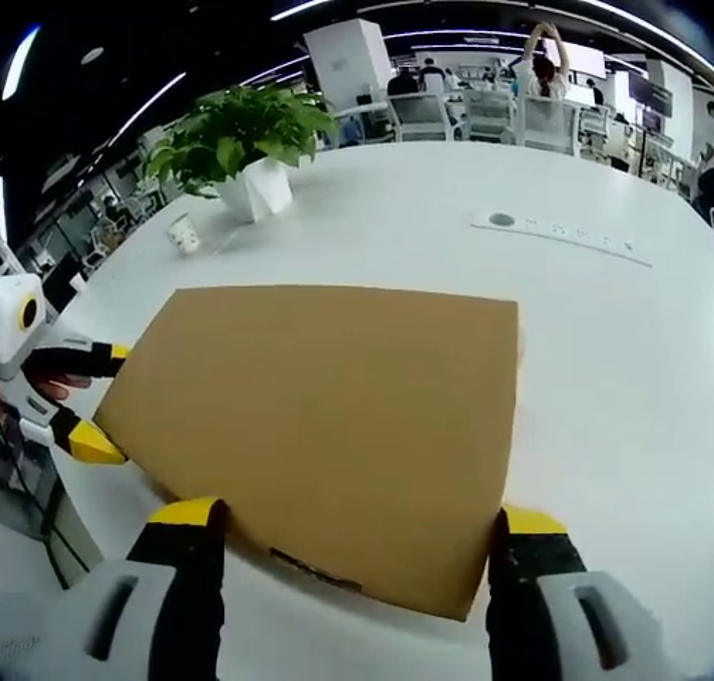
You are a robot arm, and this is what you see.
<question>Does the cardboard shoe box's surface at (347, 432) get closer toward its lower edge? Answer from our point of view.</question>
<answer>Yes</answer>
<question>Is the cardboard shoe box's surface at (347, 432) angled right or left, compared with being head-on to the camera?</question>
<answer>Left</answer>
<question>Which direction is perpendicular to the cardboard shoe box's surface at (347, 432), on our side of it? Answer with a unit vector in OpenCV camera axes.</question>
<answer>[-0.23, -0.65, -0.73]</answer>
